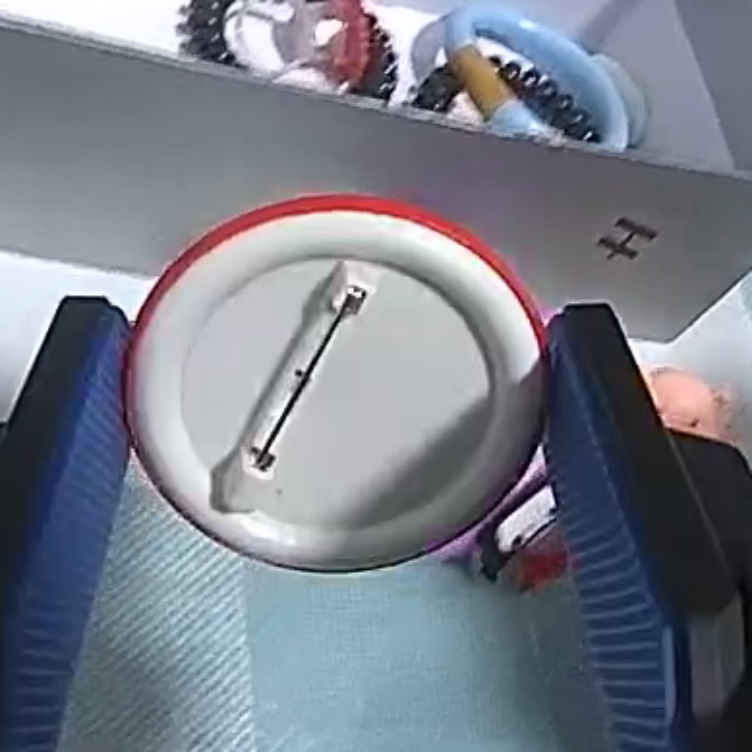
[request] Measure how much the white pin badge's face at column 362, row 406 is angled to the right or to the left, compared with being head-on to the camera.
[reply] Right by 7 degrees.
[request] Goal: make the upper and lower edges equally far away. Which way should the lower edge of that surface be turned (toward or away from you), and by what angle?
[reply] Turn it toward me by 19 degrees.
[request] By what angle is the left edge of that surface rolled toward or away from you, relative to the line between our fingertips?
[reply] Toward by 4 degrees.
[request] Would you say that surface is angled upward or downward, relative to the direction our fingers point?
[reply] Up.
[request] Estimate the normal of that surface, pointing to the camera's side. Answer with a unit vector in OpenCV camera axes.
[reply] [0.12, 0.30, -0.95]
